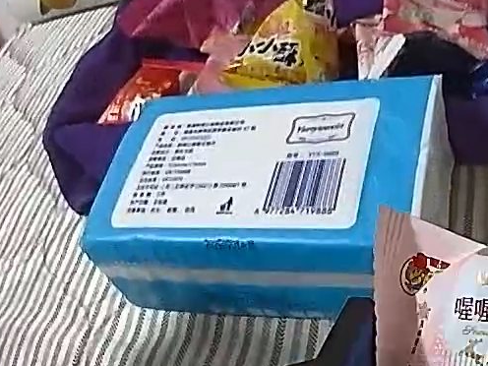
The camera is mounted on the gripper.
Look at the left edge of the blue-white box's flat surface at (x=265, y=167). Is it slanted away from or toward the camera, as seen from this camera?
Away.
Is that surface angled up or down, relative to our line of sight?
Up.
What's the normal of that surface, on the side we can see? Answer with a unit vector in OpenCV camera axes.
x=-0.41, y=-0.61, z=-0.68
